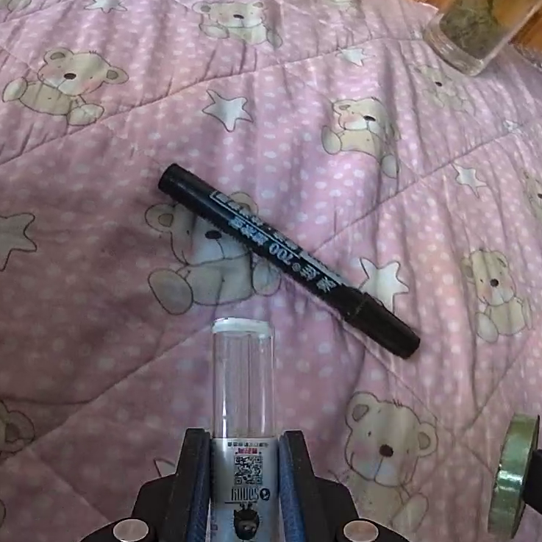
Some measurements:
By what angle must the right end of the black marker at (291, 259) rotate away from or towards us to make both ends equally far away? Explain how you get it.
Ends: right (414, 351); left (163, 172)
Axis, left to right (right, down, forward): [0.82, 0.58, 0.04]
Result: turn it 4 degrees towards us

